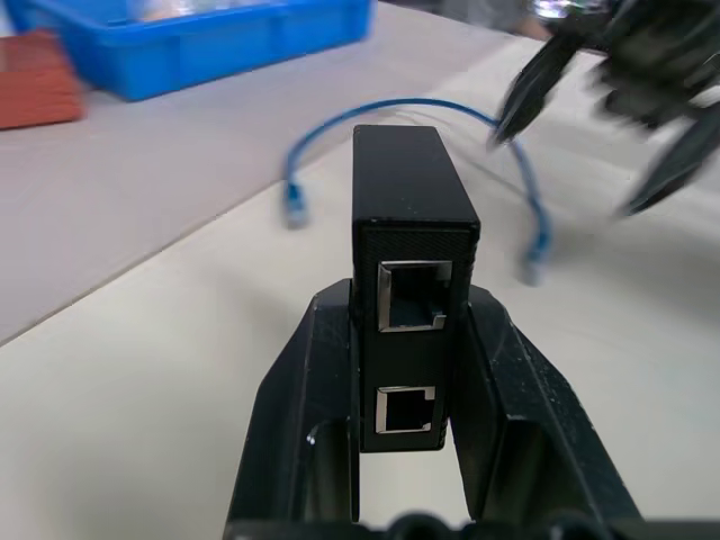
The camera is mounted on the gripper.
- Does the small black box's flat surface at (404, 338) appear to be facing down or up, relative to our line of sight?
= down
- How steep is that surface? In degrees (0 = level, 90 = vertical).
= 73 degrees
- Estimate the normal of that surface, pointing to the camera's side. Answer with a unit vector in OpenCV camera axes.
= x=0.07, y=0.44, z=-0.90
